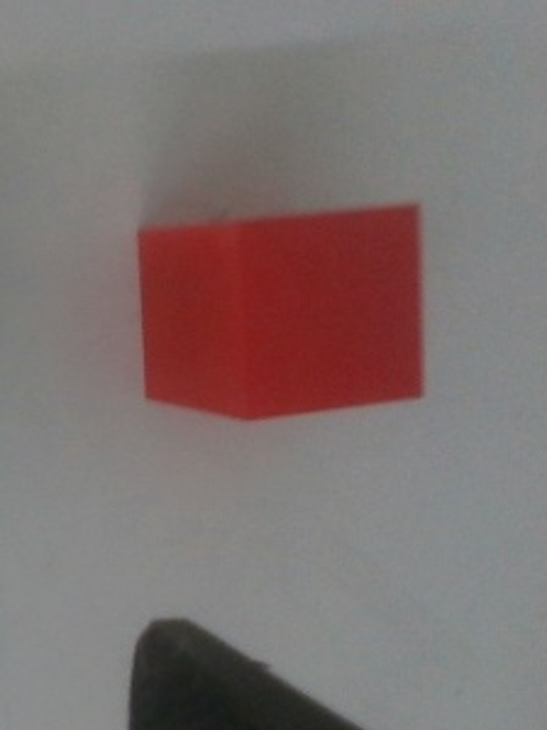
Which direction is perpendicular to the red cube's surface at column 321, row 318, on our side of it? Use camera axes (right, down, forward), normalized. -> (0.49, 0.07, -0.87)
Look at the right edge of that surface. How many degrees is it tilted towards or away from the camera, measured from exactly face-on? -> away from the camera by 32°
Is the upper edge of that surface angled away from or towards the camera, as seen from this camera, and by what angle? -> towards the camera by 3°
